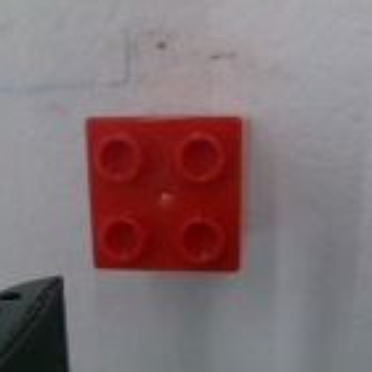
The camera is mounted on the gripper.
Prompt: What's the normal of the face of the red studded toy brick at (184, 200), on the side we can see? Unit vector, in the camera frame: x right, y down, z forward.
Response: x=-0.16, y=0.14, z=-0.98

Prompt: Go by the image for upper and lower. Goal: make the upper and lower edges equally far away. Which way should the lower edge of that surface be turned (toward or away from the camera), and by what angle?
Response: turn it toward the camera by 10°

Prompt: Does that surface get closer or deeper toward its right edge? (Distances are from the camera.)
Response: closer

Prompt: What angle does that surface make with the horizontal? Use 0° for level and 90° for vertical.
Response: 3°

